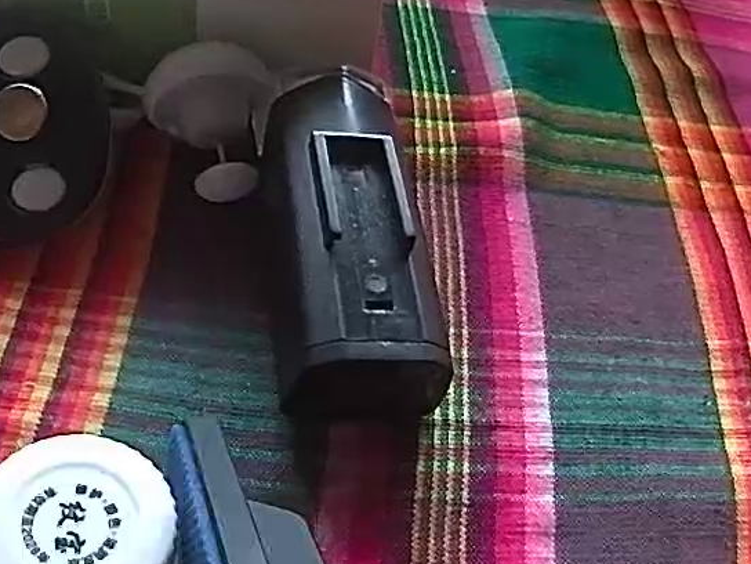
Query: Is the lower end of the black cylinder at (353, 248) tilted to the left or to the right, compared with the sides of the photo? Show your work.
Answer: Ends: lower (378, 427); upper (319, 71)
Result: to the right
